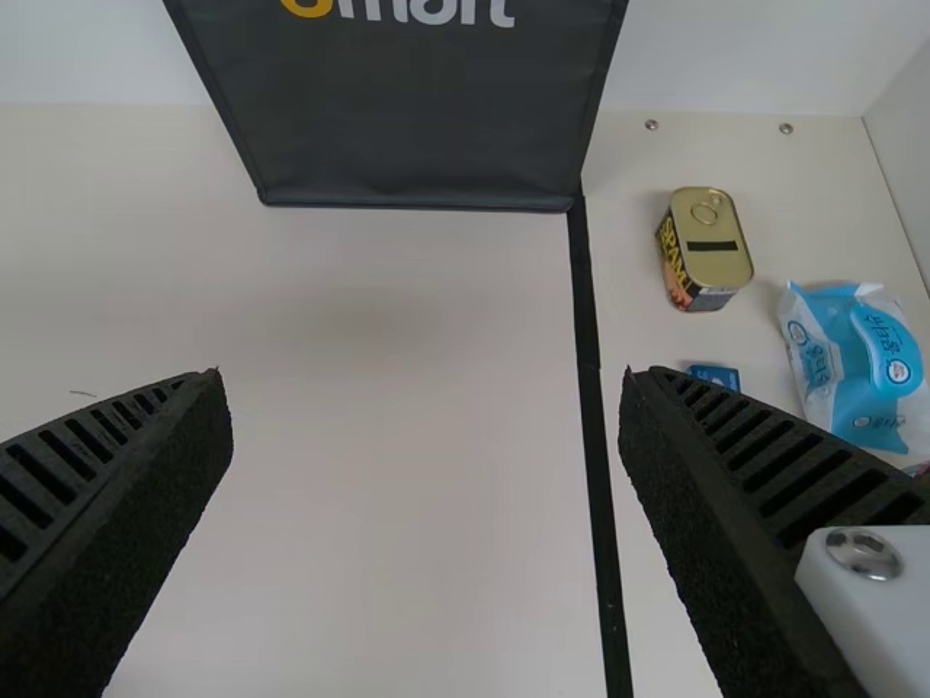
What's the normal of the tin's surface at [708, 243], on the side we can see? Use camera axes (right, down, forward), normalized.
(0.01, -0.43, -0.90)
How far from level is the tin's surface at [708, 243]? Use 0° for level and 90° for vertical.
1 degree
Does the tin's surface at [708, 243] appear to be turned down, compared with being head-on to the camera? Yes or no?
no
